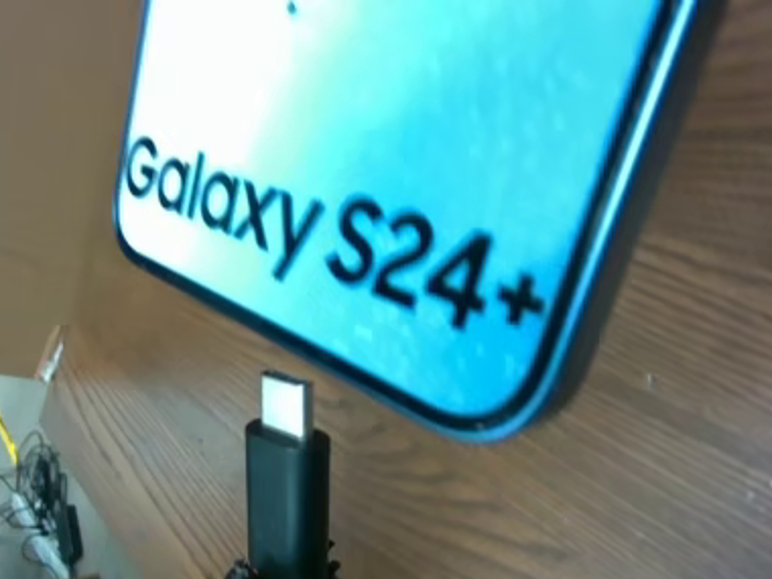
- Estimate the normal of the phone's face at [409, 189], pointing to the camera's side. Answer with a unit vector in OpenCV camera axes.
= (-0.59, -0.08, -0.80)
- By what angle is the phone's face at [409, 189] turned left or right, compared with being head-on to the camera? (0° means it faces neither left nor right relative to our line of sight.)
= 35 deg left.
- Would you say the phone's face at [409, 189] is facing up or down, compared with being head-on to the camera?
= Up.
